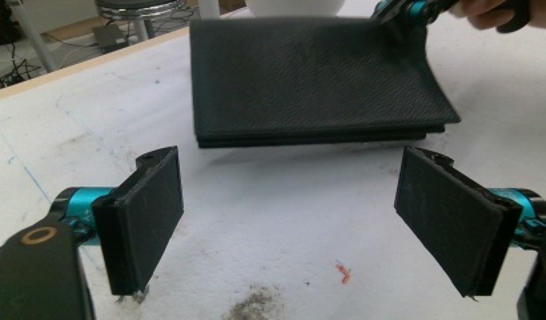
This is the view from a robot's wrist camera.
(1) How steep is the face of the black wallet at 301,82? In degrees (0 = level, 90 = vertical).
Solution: 19°
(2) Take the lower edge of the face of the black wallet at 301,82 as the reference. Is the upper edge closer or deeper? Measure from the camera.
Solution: Deeper
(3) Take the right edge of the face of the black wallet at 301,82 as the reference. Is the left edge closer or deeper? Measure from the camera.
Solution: Closer
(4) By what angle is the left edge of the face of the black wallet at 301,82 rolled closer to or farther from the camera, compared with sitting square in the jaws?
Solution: Closer by 3°
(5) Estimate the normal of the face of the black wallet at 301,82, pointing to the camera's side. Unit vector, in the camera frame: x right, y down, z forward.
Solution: (0.08, -0.47, -0.88)
